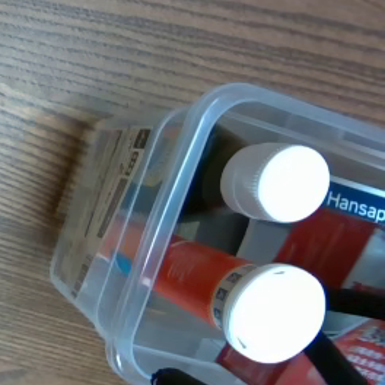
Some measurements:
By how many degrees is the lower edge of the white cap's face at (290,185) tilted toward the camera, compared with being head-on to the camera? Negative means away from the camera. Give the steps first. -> Normal (right, down, forward): (0.58, 0.08, -0.81)
Result: -6
